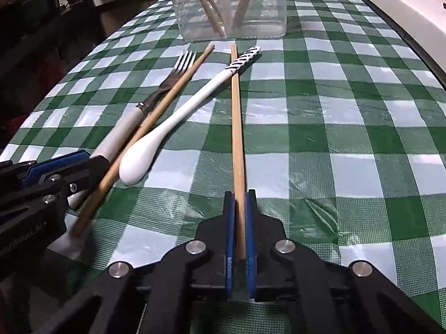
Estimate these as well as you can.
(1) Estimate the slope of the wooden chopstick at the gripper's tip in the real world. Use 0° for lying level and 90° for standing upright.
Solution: 3°
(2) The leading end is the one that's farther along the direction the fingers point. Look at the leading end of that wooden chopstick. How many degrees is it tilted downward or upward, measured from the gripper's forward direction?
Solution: 28° up
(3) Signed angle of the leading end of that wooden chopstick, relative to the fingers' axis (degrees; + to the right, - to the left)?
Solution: -2
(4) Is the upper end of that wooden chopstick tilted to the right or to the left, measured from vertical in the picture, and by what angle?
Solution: 2° left
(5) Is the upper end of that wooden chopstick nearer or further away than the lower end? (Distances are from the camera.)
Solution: further away
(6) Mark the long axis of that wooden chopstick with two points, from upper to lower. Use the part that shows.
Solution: (234, 73) and (242, 259)
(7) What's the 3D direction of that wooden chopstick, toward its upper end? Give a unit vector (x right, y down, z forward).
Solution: (0.01, -0.76, 0.65)
